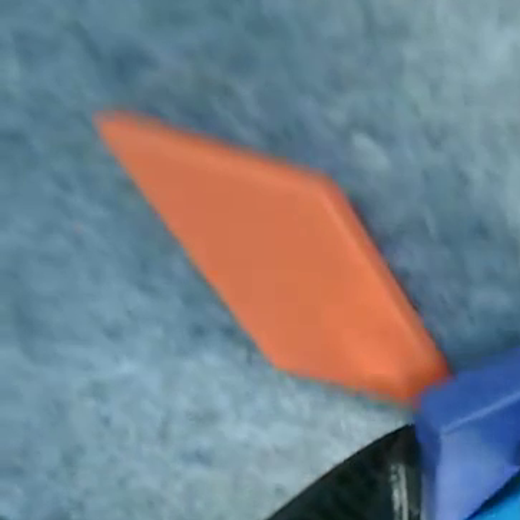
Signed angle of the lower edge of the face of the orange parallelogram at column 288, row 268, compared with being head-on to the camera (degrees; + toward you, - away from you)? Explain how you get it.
Normal (right, down, forward): x=-0.32, y=0.33, z=-0.89
Result: -21

